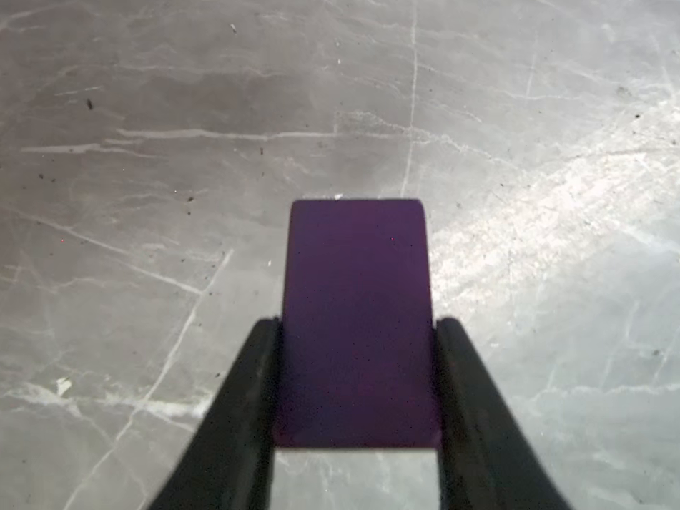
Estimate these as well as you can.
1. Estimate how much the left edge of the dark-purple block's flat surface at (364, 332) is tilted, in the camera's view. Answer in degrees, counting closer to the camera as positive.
0
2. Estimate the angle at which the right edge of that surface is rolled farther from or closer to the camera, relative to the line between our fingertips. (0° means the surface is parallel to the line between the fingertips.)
1 degree closer
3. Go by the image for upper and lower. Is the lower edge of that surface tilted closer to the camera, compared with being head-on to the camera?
yes
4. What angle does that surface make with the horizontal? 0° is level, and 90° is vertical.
43 degrees
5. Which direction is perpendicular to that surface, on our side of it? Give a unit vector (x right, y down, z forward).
(-0.04, -0.31, -0.95)
